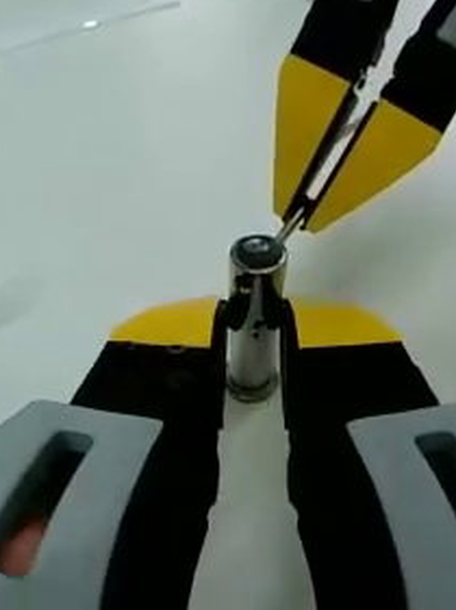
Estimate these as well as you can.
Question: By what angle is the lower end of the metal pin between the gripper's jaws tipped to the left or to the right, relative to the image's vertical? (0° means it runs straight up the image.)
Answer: 2° left

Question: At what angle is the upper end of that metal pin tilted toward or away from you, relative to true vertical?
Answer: 6° away

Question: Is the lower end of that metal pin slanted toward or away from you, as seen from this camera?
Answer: away

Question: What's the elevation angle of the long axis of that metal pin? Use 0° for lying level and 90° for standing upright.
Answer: 84°

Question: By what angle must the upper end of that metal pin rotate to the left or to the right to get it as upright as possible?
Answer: turn it 2° right

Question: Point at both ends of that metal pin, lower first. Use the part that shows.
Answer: (251, 399) and (257, 235)

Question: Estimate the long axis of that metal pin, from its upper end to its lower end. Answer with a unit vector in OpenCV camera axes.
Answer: x=0.01, y=0.69, z=0.73

